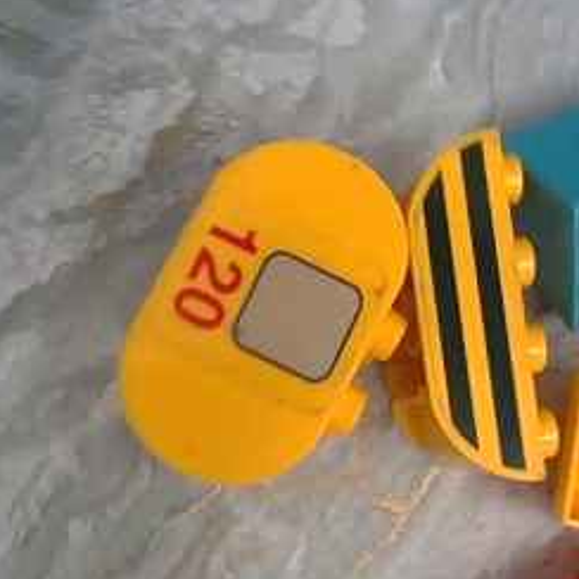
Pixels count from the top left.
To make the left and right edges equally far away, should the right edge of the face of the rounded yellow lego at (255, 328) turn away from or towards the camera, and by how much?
Turn it 5° towards the camera.
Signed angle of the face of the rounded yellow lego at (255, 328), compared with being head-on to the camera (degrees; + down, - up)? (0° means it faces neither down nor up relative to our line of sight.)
-4
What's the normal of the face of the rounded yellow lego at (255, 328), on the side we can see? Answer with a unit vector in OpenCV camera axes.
(0.12, -0.12, -0.99)
